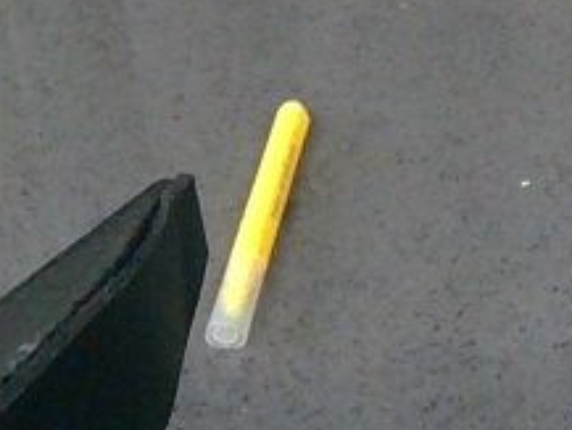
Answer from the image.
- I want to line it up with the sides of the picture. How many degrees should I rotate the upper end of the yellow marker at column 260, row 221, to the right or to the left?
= turn it left by 18 deg
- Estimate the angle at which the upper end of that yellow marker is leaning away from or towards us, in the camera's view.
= away by 42 deg
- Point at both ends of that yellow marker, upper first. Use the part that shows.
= column 299, row 102 and column 220, row 348
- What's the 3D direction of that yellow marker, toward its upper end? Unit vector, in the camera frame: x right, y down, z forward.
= [0.20, -0.71, 0.67]
